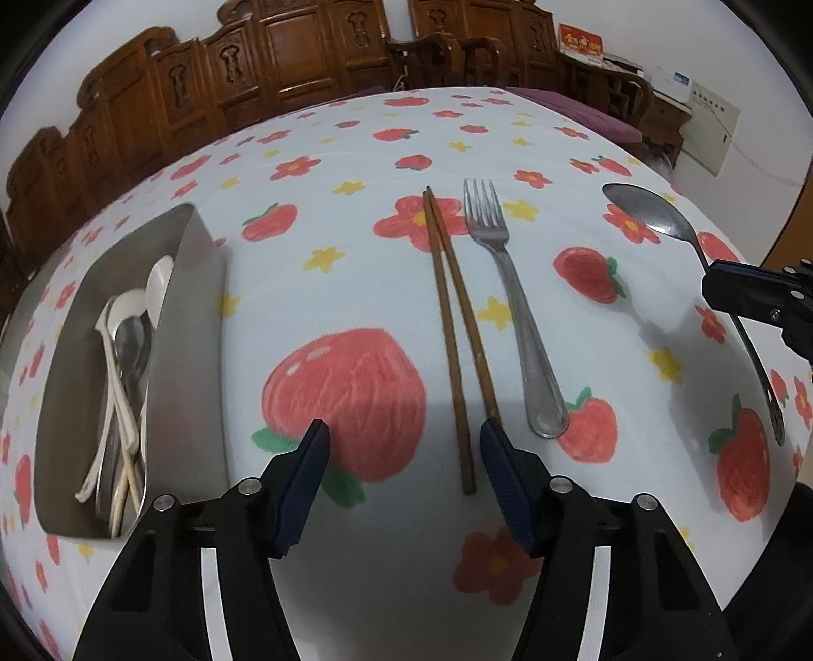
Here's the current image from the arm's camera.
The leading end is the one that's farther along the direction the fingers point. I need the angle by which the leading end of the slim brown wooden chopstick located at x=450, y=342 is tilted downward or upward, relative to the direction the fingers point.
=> 43° up
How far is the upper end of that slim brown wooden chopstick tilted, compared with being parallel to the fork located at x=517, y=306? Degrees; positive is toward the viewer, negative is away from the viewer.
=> 0
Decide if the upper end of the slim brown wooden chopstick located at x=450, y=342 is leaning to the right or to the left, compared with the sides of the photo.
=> left
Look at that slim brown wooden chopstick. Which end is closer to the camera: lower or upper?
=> lower
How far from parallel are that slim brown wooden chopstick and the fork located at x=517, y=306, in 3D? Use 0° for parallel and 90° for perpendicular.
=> 0°
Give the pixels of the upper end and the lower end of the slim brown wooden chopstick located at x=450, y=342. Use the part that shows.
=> x=424, y=191 and x=469, y=494
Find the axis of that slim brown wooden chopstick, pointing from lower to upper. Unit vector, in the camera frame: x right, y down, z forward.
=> x=-0.05, y=-0.82, z=0.57
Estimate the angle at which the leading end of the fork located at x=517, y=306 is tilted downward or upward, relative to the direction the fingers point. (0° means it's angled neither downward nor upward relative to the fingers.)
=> 42° up
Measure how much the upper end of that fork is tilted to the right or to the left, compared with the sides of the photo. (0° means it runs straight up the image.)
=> 18° left
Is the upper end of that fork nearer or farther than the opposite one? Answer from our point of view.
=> farther
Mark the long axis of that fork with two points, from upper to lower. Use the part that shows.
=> x=467, y=179 and x=552, y=438
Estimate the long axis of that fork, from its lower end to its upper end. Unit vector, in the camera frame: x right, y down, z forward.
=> x=-0.05, y=-0.82, z=0.57
